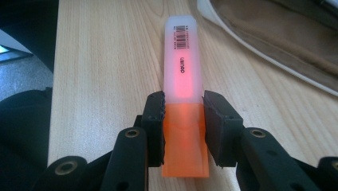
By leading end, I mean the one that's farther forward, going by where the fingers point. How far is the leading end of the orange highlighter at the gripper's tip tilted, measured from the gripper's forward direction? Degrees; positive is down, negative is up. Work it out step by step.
Ends: upper (181, 15); lower (186, 176)
Axis, lower to upper (right, down, forward): [0.01, -0.87, 0.49]
Fingers: [-0.01, -0.30, 0.96]
Result: -43

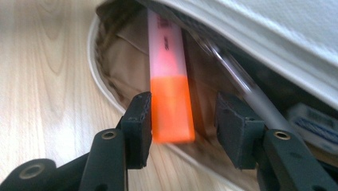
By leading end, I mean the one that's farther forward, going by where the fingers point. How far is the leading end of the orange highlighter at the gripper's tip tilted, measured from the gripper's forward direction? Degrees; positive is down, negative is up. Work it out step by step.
Ends: upper (160, 9); lower (175, 143)
Axis, lower to upper (right, down, forward): [-0.10, -0.93, 0.36]
Fingers: [-0.01, -0.30, 0.96]
Result: -52

